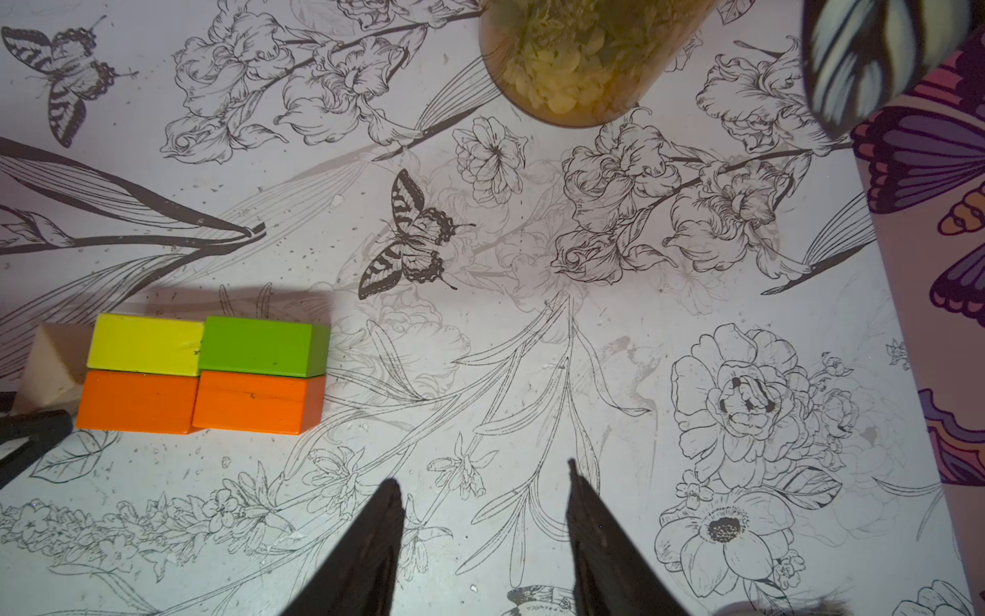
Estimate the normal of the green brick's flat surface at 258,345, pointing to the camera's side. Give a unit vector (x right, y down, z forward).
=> (0.09, -0.12, -0.99)
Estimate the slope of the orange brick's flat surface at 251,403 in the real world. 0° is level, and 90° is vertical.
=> 0°
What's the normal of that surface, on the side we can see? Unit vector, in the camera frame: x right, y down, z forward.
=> (0.09, -0.12, -0.99)
